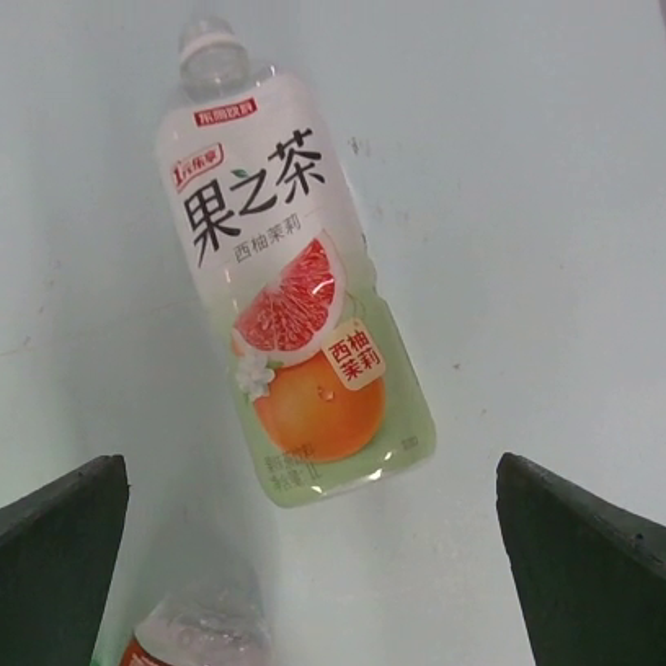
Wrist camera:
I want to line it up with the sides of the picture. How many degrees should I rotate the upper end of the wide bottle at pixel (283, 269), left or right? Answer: turn it 17° right
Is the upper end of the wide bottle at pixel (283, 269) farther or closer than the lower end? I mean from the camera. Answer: farther
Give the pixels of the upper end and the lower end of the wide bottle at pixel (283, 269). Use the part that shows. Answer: (207, 18) and (350, 489)
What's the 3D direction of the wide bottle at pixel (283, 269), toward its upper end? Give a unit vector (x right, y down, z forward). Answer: x=-0.29, y=-0.94, z=0.17
